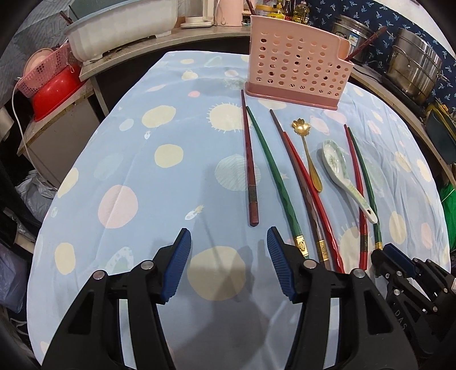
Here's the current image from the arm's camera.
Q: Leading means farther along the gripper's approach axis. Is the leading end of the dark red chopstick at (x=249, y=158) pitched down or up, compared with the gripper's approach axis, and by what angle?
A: up by 42°
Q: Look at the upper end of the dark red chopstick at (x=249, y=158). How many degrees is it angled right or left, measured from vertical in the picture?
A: left by 5°
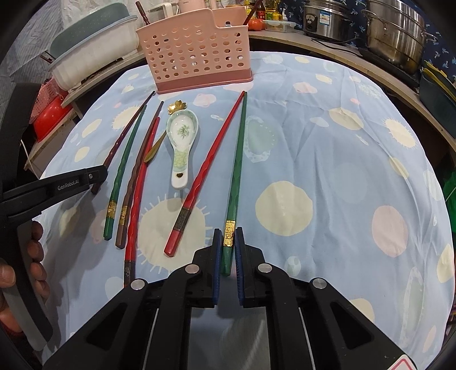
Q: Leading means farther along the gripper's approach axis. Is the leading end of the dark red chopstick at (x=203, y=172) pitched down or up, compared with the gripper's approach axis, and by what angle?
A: up by 45°
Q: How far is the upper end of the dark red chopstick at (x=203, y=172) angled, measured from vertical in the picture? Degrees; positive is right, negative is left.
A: 25
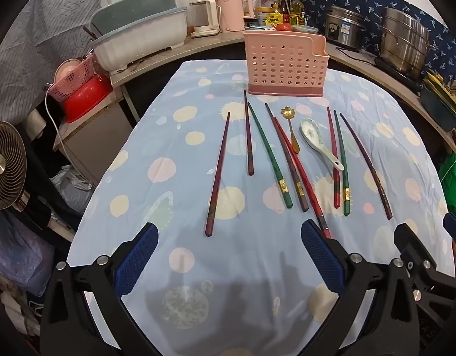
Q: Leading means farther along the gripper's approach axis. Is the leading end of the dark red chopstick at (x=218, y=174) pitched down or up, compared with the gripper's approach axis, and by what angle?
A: up by 36°
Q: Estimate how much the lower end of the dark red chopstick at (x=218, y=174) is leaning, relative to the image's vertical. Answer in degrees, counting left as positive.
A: 10
